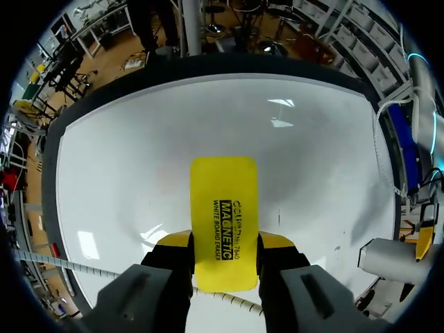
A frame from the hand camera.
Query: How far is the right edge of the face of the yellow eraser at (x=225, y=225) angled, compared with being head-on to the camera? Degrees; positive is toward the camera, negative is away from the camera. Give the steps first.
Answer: Normal (right, down, forward): [0.00, -0.21, -0.98]
Result: -1
